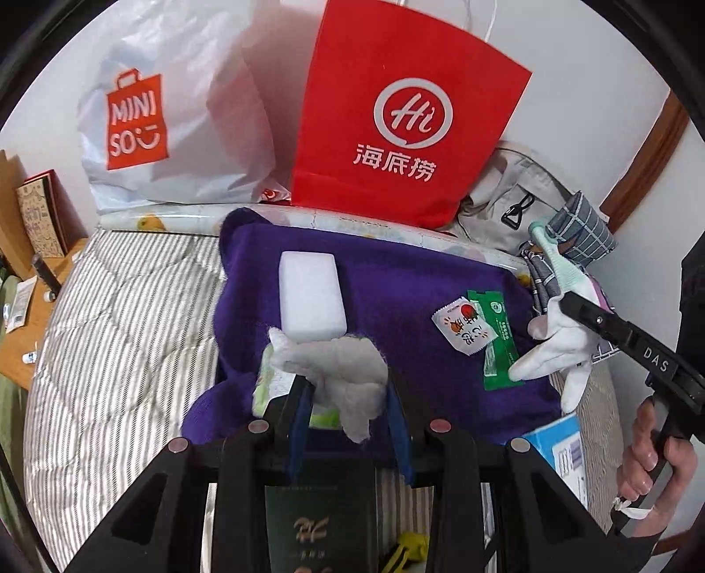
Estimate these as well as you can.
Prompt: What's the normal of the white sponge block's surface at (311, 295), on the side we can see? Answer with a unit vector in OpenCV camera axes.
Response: (0.31, -0.54, -0.78)

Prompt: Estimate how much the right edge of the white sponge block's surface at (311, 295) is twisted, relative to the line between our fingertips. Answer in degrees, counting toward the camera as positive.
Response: -16

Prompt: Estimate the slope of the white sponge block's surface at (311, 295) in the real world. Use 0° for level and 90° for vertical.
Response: 4°

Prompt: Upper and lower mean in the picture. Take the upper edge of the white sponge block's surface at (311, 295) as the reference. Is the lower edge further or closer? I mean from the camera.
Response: closer

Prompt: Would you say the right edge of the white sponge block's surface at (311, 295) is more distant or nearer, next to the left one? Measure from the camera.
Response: more distant

